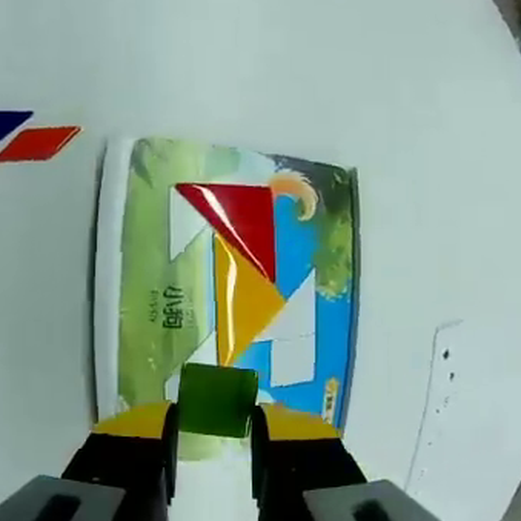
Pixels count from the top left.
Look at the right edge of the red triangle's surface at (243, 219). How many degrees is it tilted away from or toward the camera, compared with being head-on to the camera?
away by 19°

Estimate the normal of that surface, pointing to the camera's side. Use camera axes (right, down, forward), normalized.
[0.37, -0.05, -0.93]

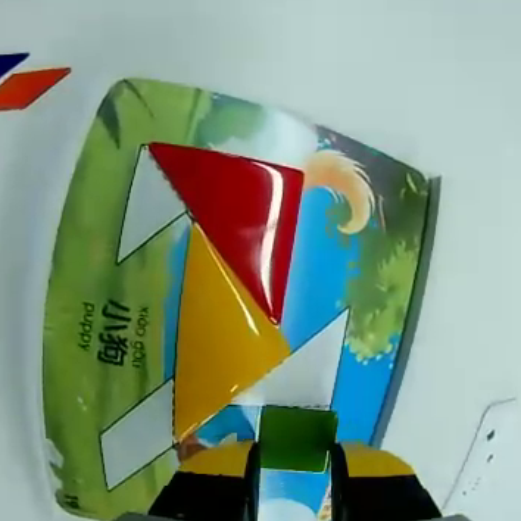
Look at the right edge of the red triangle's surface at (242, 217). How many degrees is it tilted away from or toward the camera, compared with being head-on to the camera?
away by 9°

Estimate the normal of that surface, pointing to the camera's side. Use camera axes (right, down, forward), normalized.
[0.21, -0.01, -0.98]

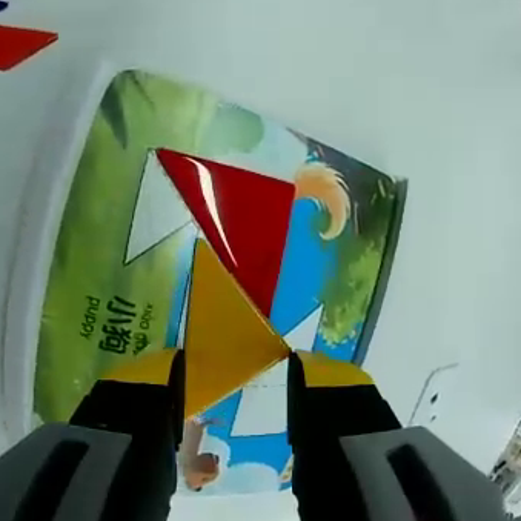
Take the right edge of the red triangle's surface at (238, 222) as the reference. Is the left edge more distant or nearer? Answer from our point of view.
nearer

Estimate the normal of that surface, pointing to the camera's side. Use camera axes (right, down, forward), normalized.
[0.41, 0.15, -0.90]

